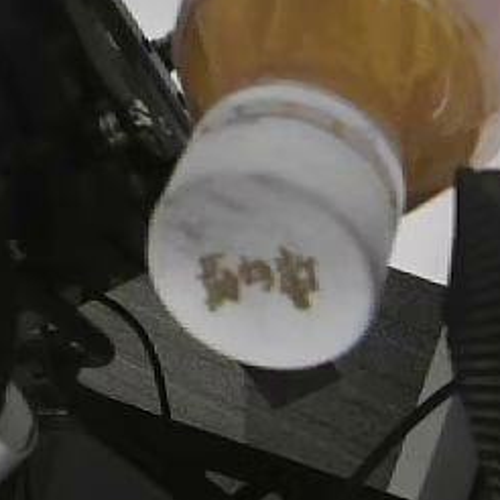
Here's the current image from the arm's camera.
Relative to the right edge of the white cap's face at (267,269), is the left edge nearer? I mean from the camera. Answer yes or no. No.
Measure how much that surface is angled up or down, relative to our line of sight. Down by 30 deg.
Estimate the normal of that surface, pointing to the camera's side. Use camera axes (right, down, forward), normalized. [-0.28, 0.46, -0.84]
